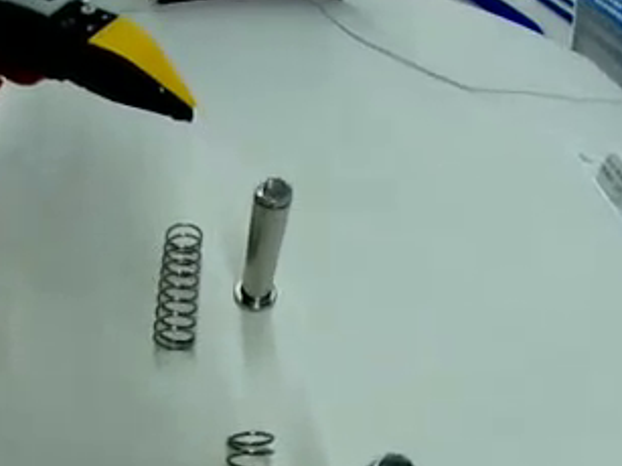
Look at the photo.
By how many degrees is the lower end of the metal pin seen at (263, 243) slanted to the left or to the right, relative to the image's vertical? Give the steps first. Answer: Ends: lower (251, 309); upper (276, 178)
Result: left by 11°
